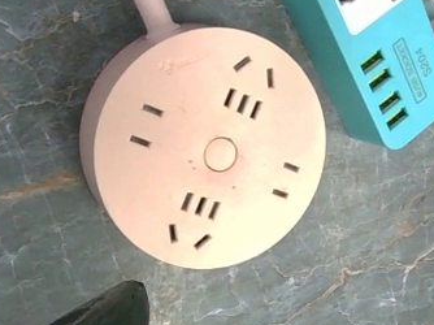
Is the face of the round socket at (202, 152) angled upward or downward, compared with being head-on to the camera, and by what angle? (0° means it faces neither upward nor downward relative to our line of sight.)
13 degrees downward.
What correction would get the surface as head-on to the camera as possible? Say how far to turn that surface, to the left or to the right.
Turn it 20 degrees to the left.
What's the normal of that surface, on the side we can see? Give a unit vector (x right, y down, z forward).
x=0.36, y=0.22, z=-0.91
